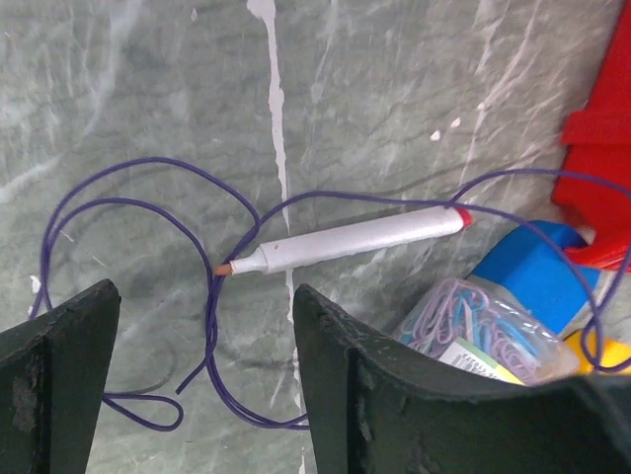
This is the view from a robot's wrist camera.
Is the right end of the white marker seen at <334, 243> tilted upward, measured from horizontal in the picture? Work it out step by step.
Ends: right <470, 213>; left <214, 270>
Result: Yes

